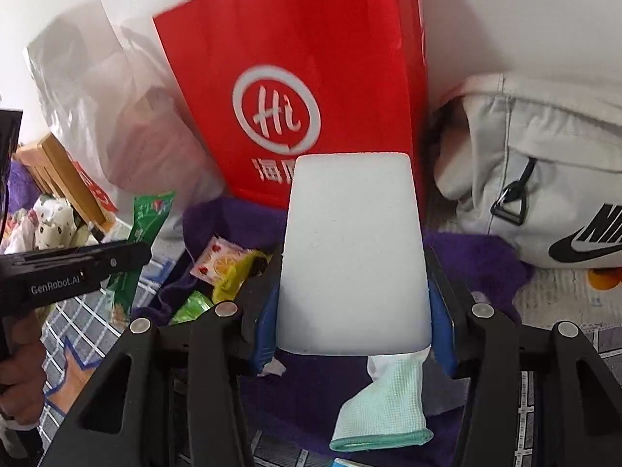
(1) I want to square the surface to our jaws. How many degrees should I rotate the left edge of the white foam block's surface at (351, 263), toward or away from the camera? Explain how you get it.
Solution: Normal (right, down, forward): [-0.17, -0.44, -0.88]
Line between the fingertips: [0.99, 0.02, -0.14]
Result: Turn it toward the camera by 3°
